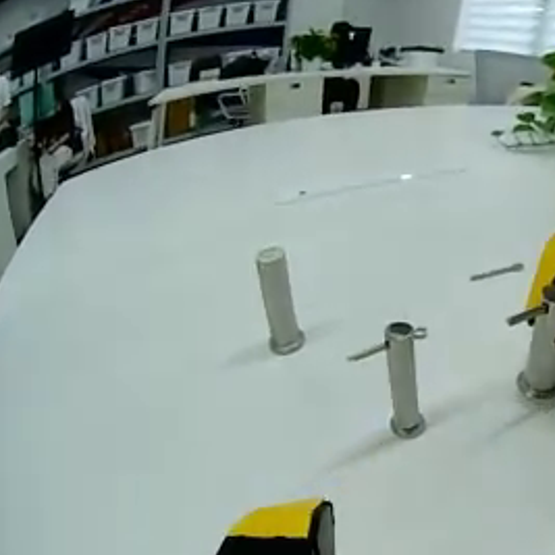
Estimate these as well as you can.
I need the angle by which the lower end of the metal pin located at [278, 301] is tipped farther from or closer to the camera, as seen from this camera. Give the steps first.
Ends: lower [289, 353]; upper [268, 247]
Axis, upper to lower (right, down, forward): (0.17, 0.87, 0.46)
Result: 30° farther from the camera

